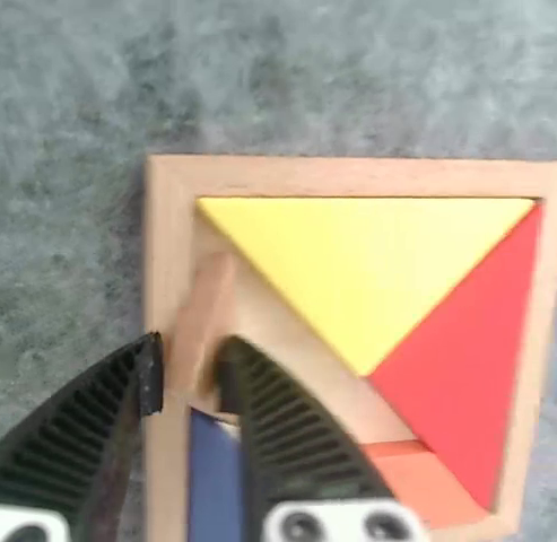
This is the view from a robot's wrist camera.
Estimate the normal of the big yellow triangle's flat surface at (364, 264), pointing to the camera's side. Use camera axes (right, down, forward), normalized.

[0.39, 0.20, -0.90]

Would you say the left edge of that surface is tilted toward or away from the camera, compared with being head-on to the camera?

toward

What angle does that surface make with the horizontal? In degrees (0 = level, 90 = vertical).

1 degree

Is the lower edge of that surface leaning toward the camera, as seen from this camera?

no

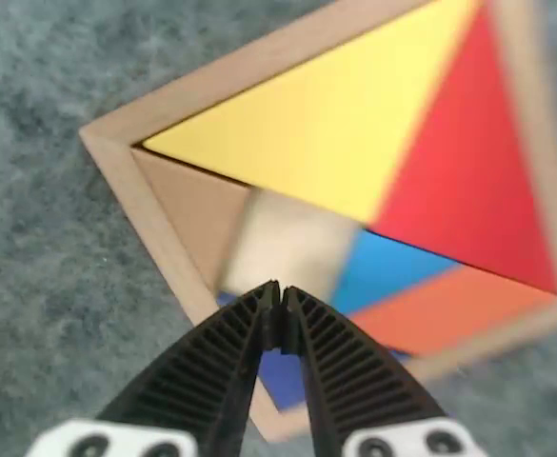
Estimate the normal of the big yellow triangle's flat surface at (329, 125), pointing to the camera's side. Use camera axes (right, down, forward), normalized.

[-0.01, 0.28, -0.96]

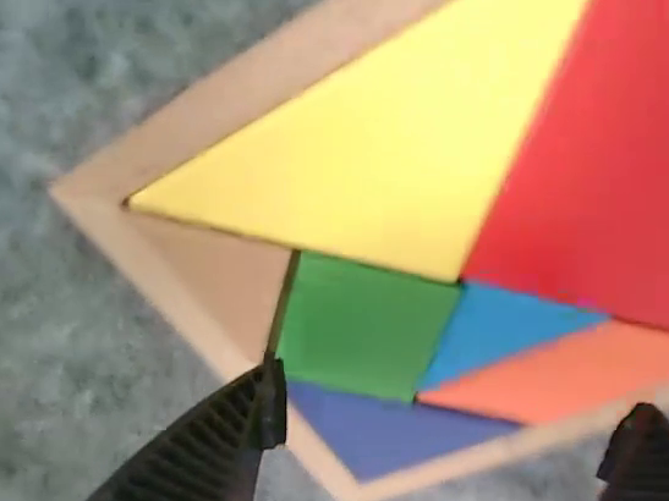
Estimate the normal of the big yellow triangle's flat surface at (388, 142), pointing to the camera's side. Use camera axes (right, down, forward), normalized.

[-0.02, 0.48, -0.88]

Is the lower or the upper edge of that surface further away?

lower

